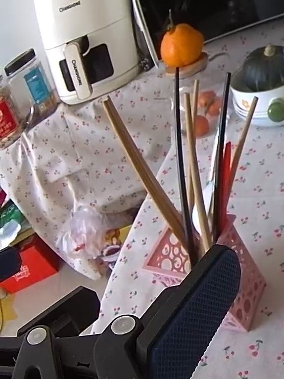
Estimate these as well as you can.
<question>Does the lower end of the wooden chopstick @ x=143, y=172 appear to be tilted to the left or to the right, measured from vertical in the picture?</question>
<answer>To the right</answer>
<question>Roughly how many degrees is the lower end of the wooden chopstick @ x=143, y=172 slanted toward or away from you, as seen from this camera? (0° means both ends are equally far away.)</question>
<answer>Away from me by 7 deg</answer>
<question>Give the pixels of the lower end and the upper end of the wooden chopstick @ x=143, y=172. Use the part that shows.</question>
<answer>x=188, y=241 and x=105, y=99</answer>
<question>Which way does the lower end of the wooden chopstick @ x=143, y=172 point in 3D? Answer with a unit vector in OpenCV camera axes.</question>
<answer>x=0.55, y=0.82, z=0.15</answer>
